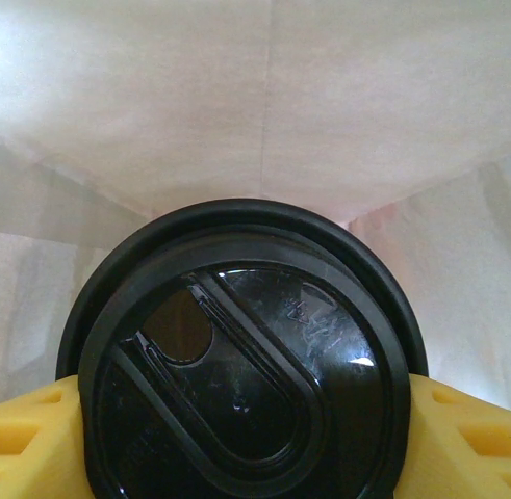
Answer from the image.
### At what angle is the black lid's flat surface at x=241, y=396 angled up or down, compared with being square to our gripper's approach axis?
up by 27°

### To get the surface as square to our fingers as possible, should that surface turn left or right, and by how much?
0°

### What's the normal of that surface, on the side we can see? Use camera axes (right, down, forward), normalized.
(0.01, -0.03, -1.00)

